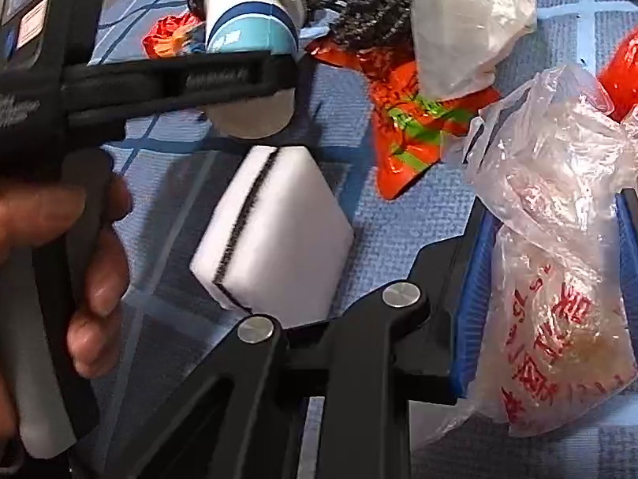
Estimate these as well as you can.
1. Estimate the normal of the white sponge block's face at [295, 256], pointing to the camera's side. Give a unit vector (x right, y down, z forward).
[0.80, 0.10, -0.59]
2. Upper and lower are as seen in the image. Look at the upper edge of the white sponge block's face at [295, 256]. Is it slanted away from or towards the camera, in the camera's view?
towards the camera
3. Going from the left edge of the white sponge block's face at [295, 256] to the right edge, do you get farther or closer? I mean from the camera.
farther
